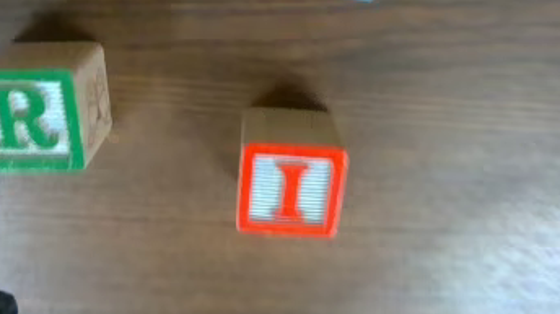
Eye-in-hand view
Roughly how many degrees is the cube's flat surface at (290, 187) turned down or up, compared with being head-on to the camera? down by 28 degrees
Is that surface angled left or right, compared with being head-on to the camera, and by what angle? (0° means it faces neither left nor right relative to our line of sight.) right by 4 degrees
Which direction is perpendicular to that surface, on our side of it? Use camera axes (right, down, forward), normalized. [0.04, 0.42, -0.90]
